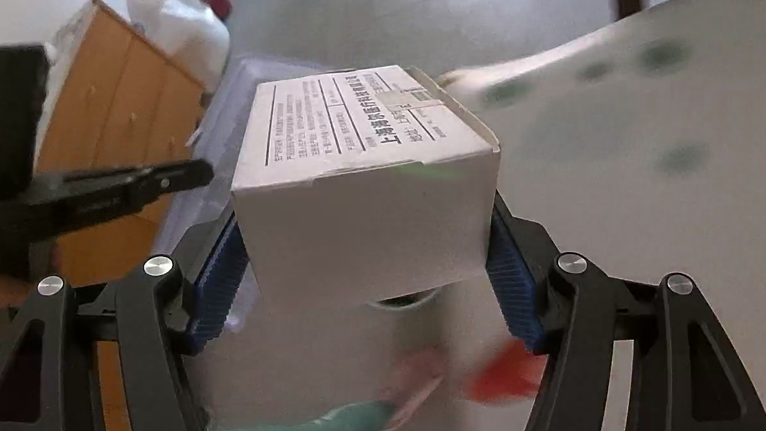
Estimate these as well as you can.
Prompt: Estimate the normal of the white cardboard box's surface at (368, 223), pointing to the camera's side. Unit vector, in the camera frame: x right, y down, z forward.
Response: (0.17, 0.54, -0.83)

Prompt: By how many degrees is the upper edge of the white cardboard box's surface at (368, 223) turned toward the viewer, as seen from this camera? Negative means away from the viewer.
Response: 34

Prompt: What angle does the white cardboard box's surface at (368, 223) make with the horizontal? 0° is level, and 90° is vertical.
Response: 59 degrees

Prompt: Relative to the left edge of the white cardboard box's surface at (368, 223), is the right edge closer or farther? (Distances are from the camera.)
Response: Farther

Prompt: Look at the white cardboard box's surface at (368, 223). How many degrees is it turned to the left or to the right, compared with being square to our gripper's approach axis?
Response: 7 degrees to the right

